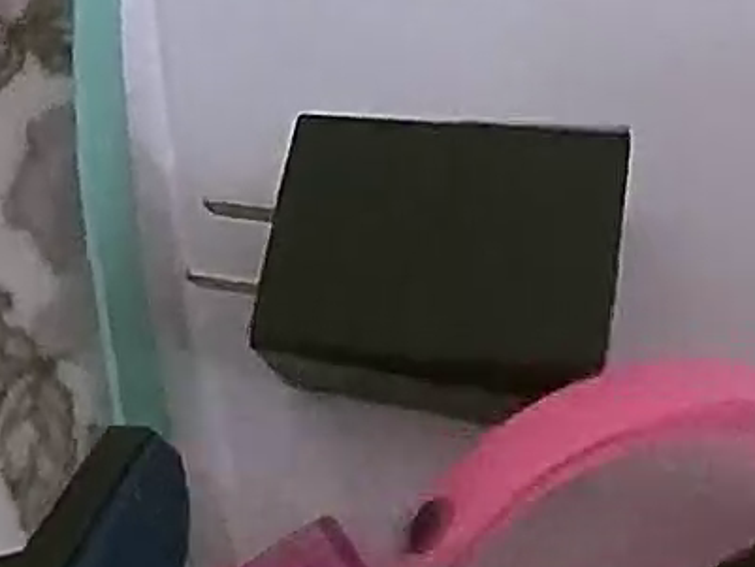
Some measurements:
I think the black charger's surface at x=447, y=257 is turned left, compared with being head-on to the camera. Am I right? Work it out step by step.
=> Normal (right, down, forward): (-0.21, -0.31, -0.93)
Result: yes
